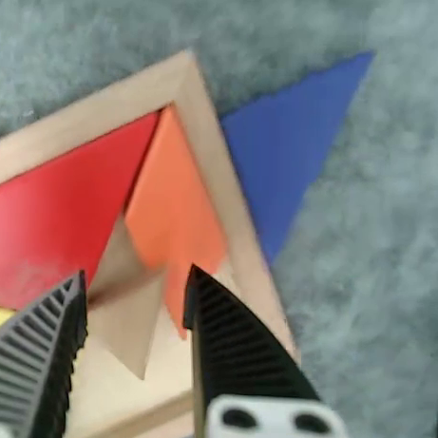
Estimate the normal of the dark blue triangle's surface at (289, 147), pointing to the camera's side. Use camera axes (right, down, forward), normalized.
x=0.17, y=0.44, z=-0.88

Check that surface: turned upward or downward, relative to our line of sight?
downward

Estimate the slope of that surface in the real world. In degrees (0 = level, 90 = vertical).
1°

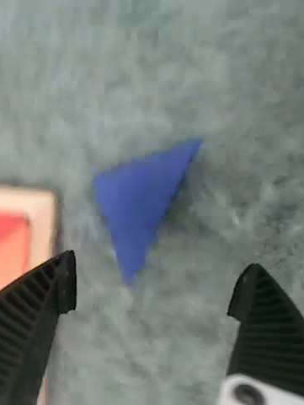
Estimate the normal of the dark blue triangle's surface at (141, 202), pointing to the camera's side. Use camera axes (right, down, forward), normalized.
x=-0.01, y=-0.02, z=-1.00

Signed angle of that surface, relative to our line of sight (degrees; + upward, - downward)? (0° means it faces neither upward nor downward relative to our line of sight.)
1

